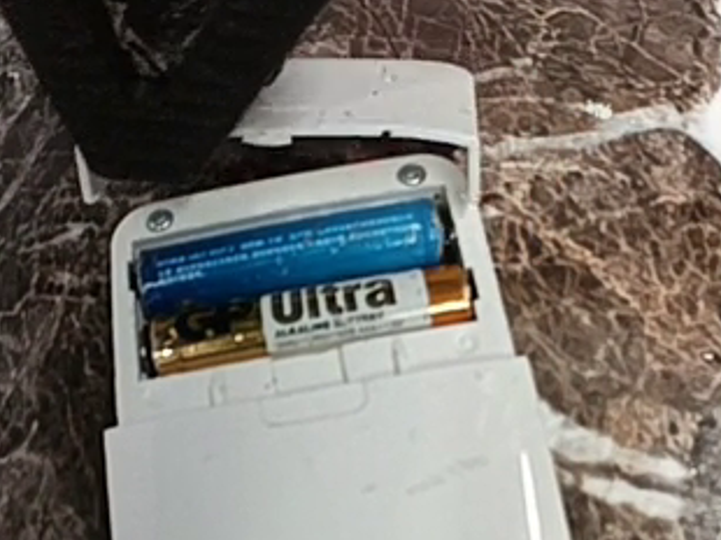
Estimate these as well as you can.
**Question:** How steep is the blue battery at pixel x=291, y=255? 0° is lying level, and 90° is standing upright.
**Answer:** 0 degrees

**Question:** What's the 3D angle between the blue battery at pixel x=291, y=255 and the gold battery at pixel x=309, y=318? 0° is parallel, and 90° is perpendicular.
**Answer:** 1 degree

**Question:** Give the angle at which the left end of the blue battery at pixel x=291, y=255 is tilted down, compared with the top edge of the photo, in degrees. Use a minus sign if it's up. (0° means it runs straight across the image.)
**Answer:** 11

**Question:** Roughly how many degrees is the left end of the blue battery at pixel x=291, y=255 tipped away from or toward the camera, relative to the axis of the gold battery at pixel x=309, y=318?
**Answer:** 1 degree toward

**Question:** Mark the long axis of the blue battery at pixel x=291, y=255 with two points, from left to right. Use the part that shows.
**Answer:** x=138, y=287 and x=444, y=229

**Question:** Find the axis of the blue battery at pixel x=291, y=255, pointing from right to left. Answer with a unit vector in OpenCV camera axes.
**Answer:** [-0.99, 0.17, -0.01]

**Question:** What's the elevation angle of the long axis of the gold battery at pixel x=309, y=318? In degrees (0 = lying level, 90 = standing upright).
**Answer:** 0 degrees

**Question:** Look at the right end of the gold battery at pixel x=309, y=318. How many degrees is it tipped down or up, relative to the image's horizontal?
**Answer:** 10 degrees up

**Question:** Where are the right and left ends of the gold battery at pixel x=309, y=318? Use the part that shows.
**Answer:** x=472, y=292 and x=147, y=348

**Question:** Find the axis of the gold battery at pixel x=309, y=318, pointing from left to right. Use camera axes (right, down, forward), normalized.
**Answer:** [0.99, -0.16, 0.01]

